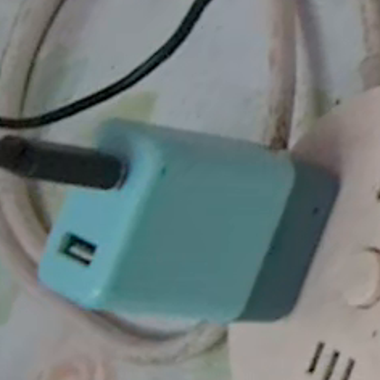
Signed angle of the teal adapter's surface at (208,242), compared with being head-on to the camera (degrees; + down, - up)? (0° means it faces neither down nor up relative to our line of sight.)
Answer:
18
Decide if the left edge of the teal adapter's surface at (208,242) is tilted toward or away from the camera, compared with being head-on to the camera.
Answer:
Toward.
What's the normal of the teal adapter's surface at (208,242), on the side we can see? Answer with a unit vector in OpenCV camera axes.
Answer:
[0.46, 0.25, -0.85]
